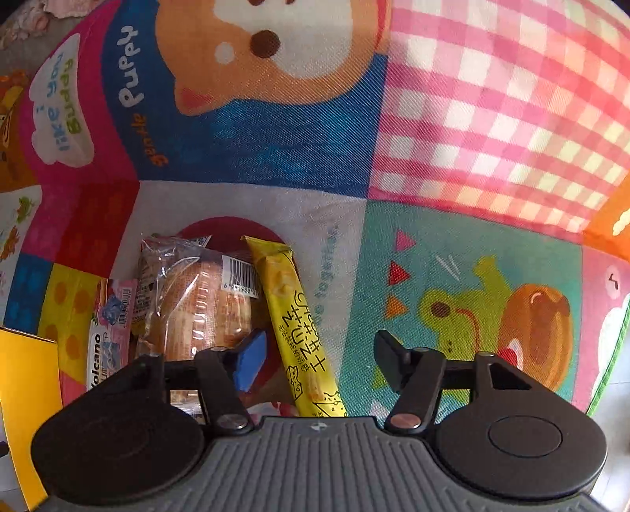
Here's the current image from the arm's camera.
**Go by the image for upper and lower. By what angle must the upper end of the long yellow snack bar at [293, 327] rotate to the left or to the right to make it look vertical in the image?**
turn it right by 17°

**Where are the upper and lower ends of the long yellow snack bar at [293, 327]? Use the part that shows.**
[266, 230] and [324, 423]

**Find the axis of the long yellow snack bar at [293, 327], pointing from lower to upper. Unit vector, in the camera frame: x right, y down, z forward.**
[-0.29, -0.91, 0.28]

